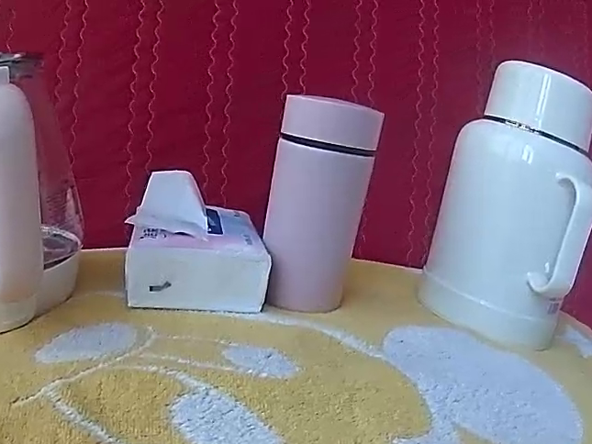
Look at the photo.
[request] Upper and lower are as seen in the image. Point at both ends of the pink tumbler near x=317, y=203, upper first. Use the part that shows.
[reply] x=329, y=98 and x=305, y=311
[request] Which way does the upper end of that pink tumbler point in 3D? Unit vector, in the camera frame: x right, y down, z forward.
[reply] [0.10, -0.97, -0.24]
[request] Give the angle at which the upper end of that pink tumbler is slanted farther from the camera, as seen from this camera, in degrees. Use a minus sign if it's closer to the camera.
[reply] -12
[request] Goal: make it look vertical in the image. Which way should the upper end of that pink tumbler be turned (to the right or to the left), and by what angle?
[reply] turn it left by 7°
